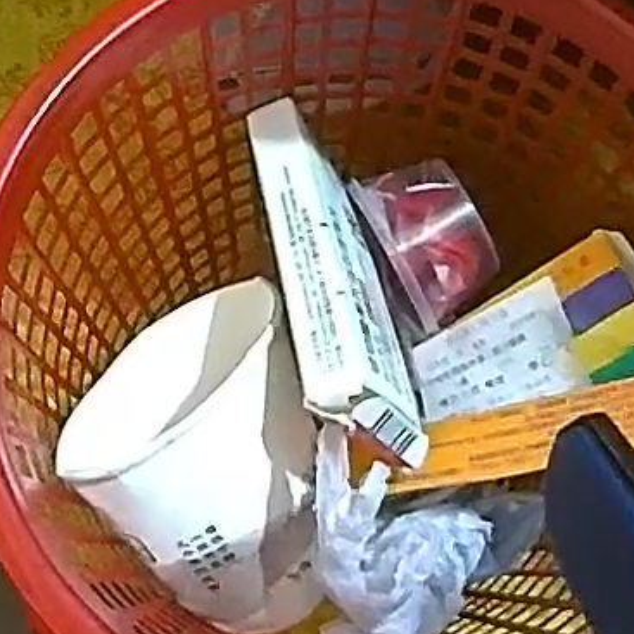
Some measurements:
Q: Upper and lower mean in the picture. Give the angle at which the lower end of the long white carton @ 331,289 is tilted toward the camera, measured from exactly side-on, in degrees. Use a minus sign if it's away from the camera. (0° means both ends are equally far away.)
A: 30
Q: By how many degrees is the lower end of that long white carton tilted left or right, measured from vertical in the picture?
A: 19° right.
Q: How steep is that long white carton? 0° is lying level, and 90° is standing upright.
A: 15°.
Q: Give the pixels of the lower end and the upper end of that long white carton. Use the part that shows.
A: 393,477 and 266,102
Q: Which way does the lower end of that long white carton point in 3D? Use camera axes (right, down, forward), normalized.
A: (0.28, 0.84, -0.46)
